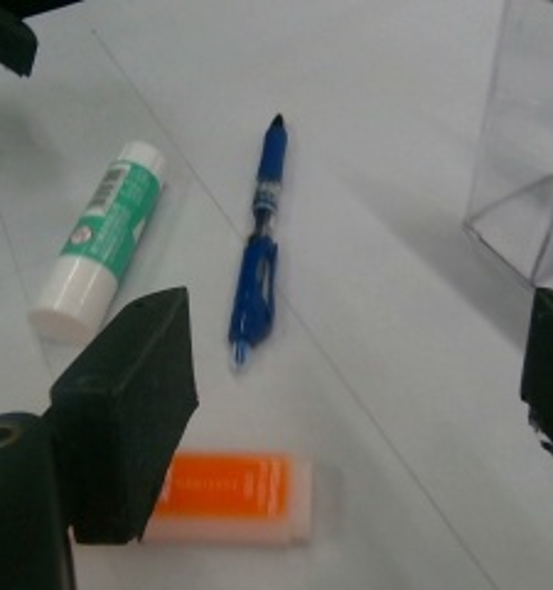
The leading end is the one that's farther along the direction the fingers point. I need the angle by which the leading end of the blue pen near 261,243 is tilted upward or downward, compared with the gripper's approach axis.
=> 36° up
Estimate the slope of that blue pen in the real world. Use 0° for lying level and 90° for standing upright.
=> 1°
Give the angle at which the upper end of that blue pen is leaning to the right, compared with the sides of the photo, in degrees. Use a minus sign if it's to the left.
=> 7
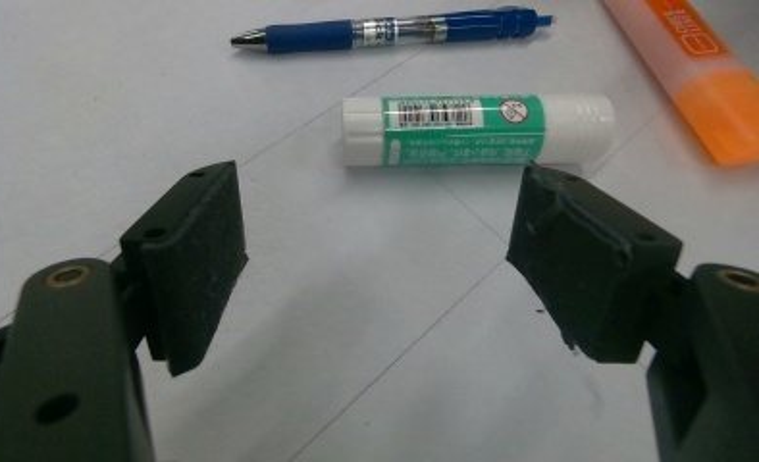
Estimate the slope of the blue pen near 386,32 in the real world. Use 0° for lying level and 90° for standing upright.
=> 1°
